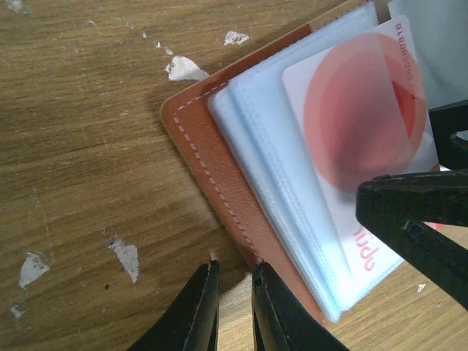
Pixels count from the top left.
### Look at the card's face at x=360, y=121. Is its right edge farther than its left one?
Yep.

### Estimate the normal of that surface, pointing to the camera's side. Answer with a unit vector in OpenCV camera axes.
(0.34, 0.13, -0.93)

